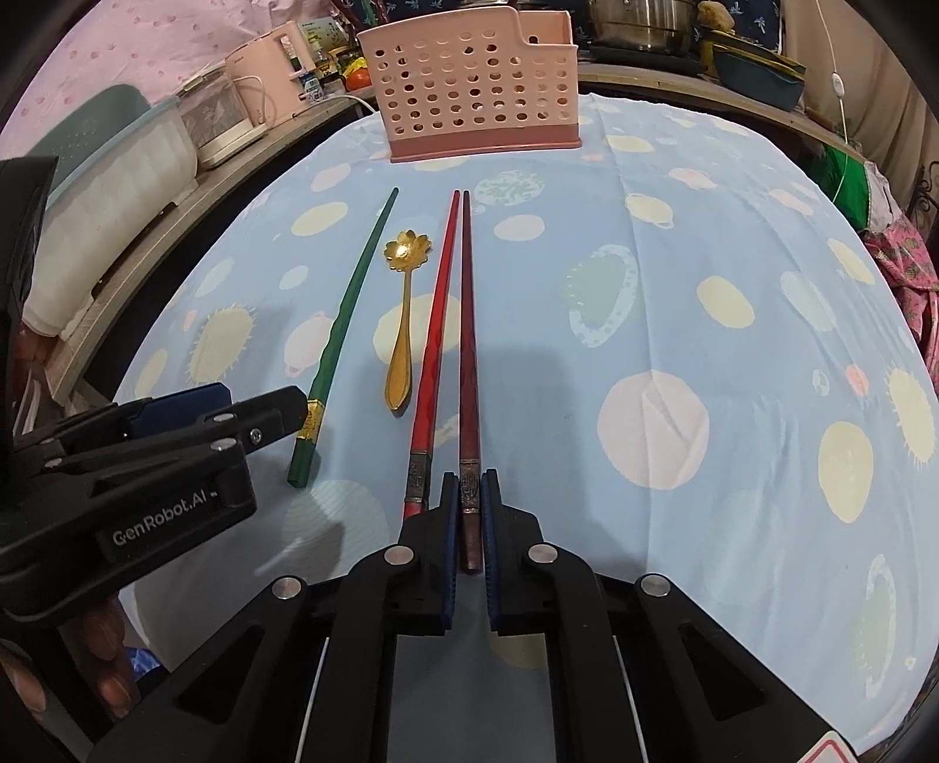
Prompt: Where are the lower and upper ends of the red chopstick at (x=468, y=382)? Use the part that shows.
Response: (x=471, y=573) and (x=466, y=191)

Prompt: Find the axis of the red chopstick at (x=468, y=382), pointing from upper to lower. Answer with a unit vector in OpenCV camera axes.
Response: [0.01, 0.81, -0.59]

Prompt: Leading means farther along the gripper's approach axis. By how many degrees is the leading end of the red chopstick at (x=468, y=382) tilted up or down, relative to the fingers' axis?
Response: 41° up.

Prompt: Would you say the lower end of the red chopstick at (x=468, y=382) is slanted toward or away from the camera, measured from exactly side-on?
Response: Toward the camera.

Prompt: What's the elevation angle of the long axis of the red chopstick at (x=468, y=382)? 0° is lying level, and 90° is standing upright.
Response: 2°.

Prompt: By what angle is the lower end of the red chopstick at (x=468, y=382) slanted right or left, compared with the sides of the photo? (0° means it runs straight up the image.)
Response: 1° right.

